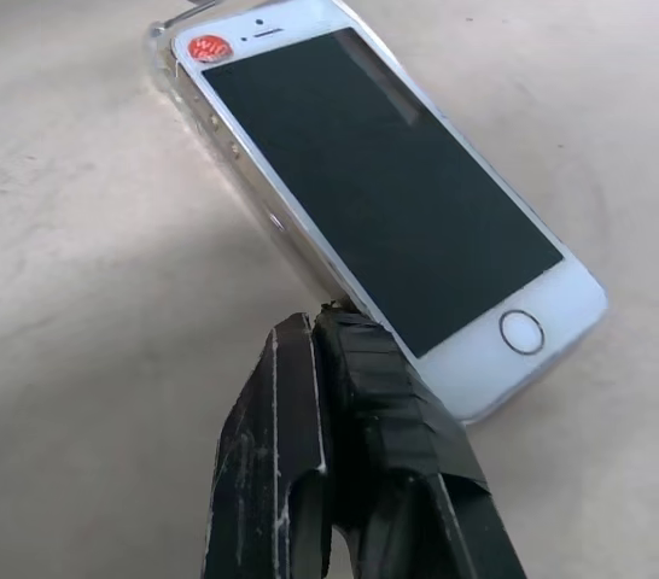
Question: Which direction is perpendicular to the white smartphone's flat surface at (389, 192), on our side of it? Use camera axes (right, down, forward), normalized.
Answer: [0.24, -0.37, -0.90]

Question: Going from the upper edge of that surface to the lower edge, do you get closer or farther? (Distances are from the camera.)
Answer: Closer

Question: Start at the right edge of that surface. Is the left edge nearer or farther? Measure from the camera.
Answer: Nearer

